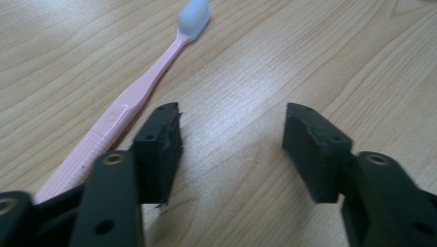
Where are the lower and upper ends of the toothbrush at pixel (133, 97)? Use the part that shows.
(44, 206) and (210, 3)
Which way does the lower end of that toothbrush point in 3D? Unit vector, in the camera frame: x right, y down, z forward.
(-0.50, 0.80, -0.32)
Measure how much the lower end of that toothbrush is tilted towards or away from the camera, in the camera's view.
towards the camera by 16 degrees
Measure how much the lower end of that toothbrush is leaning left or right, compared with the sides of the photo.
left by 39 degrees
